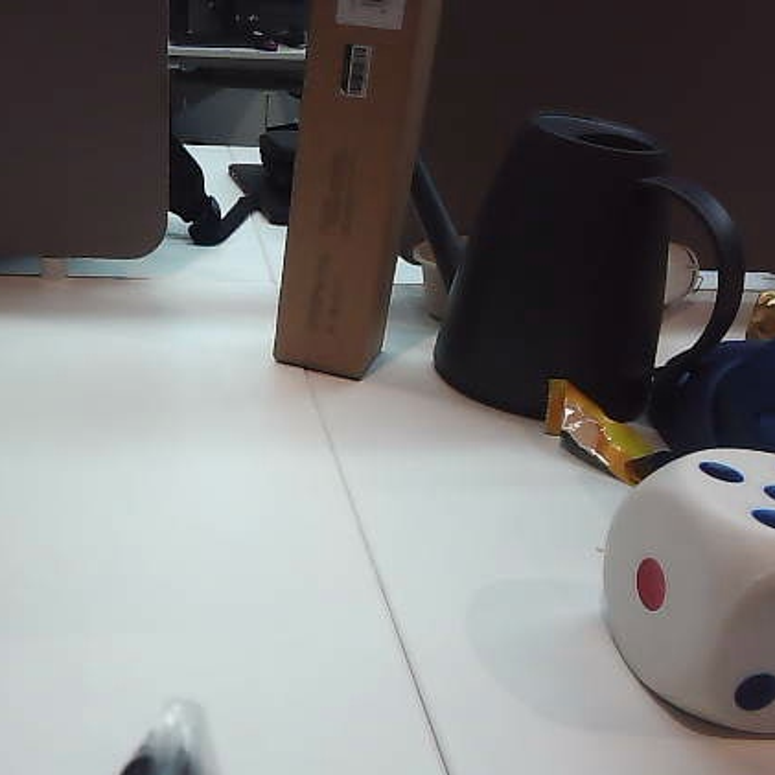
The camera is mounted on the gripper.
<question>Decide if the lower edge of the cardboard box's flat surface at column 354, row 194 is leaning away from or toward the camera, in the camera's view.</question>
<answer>Away from the camera</answer>
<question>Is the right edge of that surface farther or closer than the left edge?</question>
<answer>Closer</answer>
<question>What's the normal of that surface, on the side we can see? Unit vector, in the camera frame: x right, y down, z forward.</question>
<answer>[-0.23, 0.38, -0.89]</answer>
